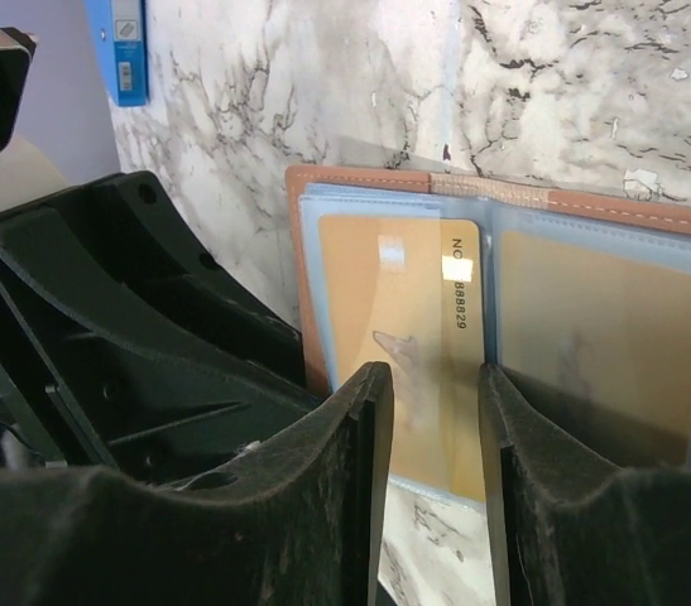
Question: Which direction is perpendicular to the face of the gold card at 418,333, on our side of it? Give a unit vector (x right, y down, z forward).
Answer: (-0.67, 0.30, -0.68)

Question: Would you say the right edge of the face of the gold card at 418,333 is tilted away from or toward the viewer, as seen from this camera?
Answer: toward

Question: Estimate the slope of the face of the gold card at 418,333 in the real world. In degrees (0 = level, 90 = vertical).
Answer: 19 degrees

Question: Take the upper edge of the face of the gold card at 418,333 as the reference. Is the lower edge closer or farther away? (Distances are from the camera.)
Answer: farther away

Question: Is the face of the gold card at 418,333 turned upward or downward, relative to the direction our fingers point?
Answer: up

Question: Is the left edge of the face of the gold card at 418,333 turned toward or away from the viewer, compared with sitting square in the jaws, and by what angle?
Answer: away by 31 degrees

